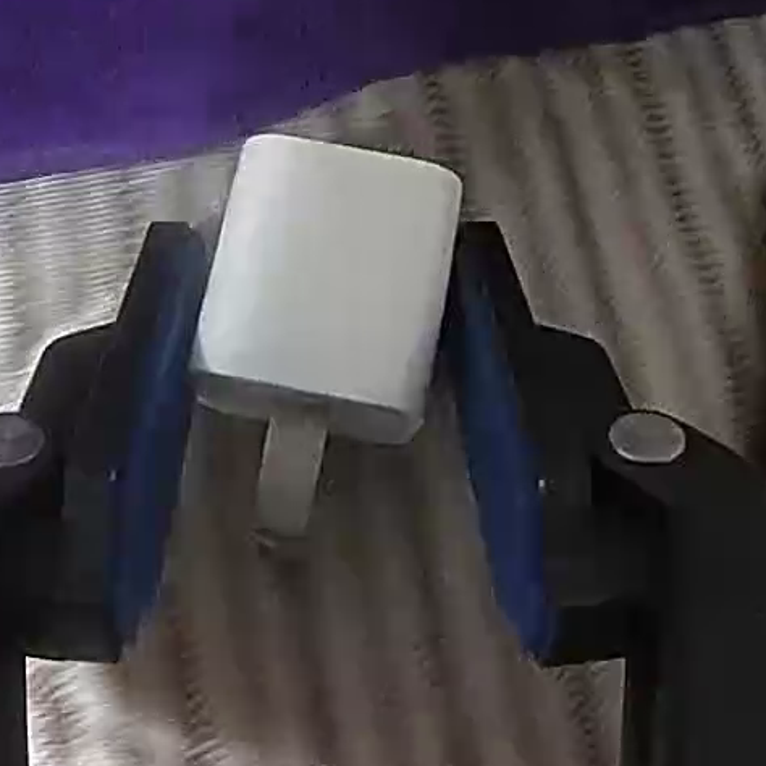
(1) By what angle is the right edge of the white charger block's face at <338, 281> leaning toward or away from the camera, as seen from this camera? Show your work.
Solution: Normal (right, down, forward): [0.12, -0.15, -0.98]
Result: 4° away from the camera
